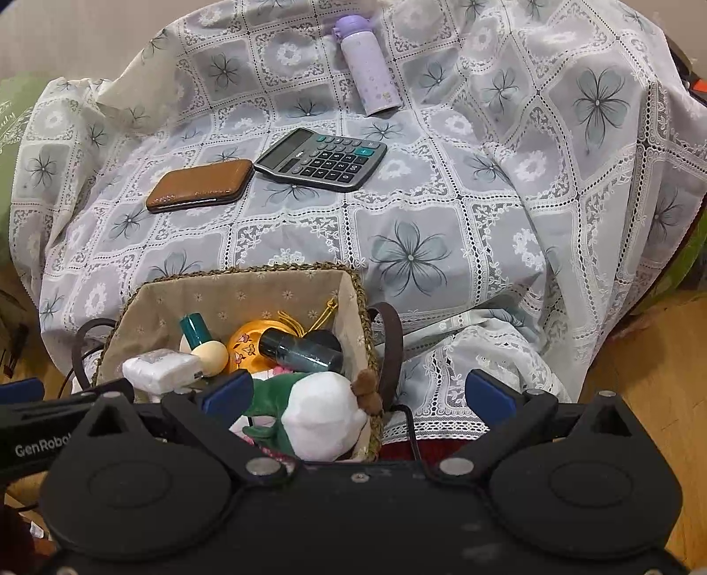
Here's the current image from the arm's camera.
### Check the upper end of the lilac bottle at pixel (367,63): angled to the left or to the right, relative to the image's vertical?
To the left

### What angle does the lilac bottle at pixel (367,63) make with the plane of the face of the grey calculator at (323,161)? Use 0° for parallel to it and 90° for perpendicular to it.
56 deg

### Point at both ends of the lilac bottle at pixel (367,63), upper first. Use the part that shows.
(349,15) and (383,112)

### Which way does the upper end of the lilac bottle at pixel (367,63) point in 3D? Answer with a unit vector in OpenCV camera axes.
x=-0.30, y=-0.89, z=-0.34

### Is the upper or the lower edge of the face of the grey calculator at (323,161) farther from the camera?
The upper edge

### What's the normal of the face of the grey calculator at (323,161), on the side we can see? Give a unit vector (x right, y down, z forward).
x=-0.05, y=-0.61, z=-0.79

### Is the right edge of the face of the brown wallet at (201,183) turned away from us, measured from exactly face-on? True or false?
False

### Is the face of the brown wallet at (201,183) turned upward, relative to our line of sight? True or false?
True

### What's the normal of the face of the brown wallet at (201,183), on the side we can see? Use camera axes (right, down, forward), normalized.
x=-0.07, y=-0.57, z=-0.82

